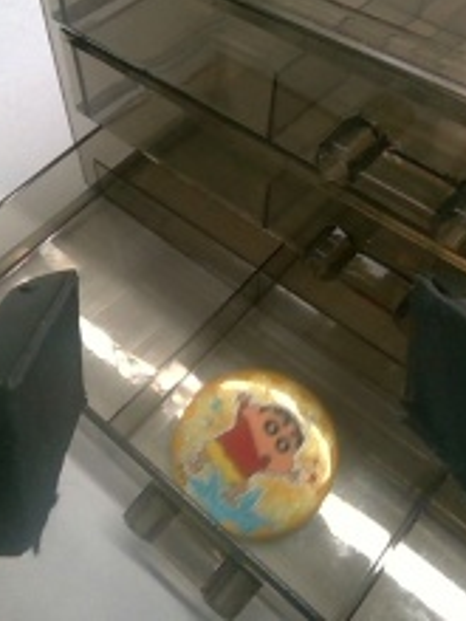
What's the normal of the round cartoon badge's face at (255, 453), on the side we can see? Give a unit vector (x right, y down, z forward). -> (-0.08, -0.39, -0.92)
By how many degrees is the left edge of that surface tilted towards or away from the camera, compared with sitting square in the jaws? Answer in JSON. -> {"direction": "away", "degrees": 9}
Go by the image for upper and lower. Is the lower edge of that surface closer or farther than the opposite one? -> closer
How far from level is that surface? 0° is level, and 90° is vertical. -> 10°
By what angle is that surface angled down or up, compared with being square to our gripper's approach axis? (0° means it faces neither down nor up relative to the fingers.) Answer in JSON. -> {"direction": "up", "degrees": 44}
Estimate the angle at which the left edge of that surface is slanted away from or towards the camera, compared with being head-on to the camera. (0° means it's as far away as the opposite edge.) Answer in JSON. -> {"direction": "away", "degrees": 3}
